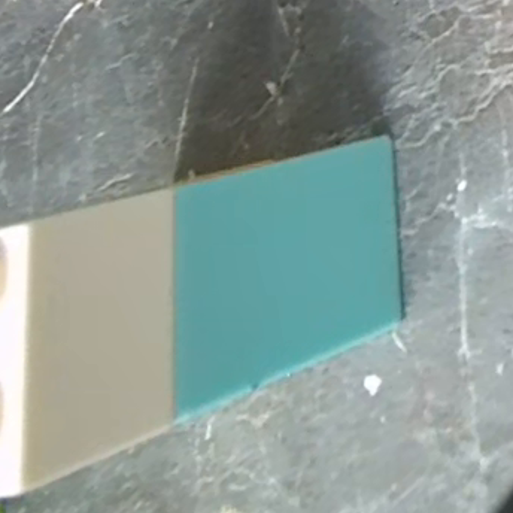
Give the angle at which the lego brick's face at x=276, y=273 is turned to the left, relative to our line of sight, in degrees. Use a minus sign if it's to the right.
-35
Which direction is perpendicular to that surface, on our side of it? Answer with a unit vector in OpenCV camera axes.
x=0.56, y=0.03, z=-0.83
